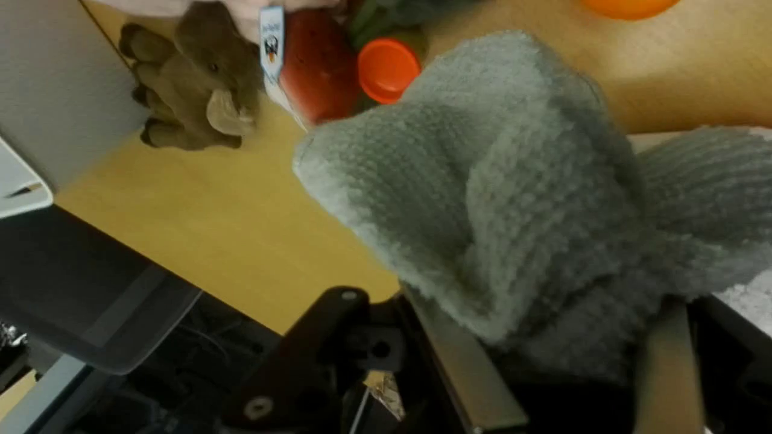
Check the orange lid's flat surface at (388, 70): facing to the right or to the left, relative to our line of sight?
To the left.
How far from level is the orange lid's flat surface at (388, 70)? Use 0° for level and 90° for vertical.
5°.
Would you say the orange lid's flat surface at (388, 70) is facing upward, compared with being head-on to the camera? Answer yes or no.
No.
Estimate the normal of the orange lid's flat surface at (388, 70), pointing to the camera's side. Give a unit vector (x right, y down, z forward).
(-0.28, 0.60, -0.75)
